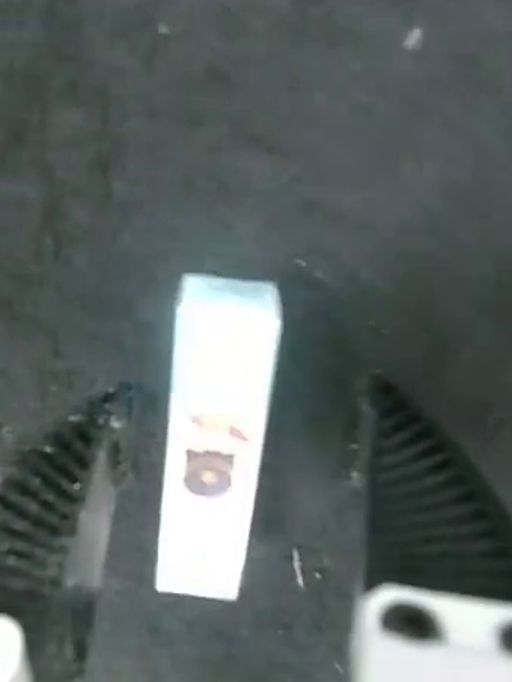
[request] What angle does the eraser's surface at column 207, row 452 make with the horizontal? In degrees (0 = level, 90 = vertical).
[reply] 3°
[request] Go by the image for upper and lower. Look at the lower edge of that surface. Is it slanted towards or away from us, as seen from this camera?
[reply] away
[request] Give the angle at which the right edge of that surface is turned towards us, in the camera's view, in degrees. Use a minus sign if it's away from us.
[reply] 0
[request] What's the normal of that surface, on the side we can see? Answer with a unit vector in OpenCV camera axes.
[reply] x=0.07, y=0.48, z=-0.88
